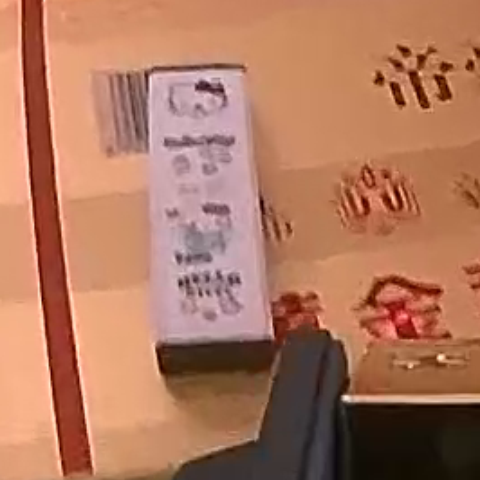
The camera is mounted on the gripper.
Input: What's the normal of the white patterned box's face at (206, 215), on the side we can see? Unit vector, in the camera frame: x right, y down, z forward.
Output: [-0.02, -0.58, -0.82]
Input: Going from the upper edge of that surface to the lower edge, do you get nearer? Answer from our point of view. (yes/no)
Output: Yes.
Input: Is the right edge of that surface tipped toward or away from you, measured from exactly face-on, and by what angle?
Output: Toward me by 3 degrees.
